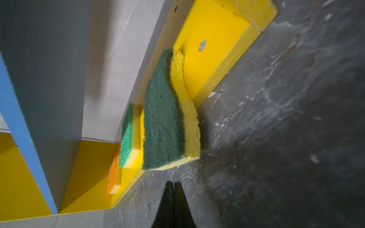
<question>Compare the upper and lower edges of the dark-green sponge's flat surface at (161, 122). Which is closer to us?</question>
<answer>The lower edge.</answer>
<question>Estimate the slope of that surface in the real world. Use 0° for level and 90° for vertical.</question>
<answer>3°.</answer>
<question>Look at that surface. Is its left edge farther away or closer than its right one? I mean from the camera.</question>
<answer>Farther away.</answer>
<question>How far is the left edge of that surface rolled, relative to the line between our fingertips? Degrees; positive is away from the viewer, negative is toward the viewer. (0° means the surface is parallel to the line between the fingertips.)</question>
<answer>57</answer>
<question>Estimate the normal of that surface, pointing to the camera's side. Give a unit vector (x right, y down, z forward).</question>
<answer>(-0.80, -0.20, -0.57)</answer>
